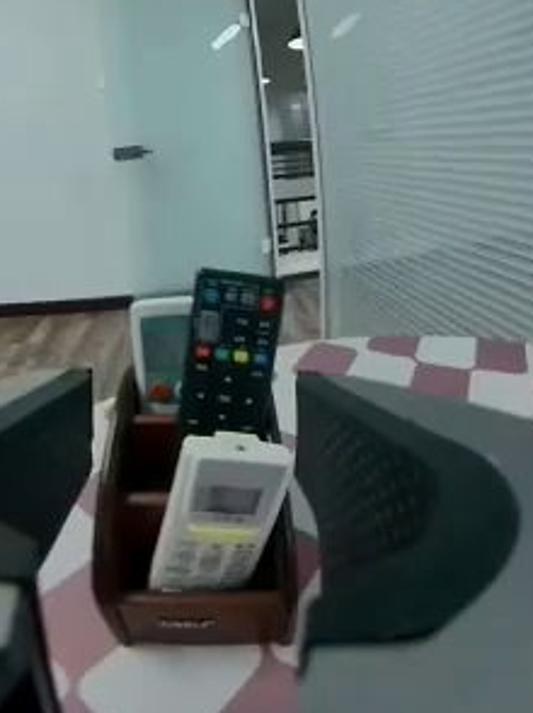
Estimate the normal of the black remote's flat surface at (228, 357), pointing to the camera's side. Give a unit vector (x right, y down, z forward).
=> x=0.13, y=0.37, z=-0.92
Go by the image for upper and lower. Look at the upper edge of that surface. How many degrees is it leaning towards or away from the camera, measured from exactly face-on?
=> Towards by 22 degrees
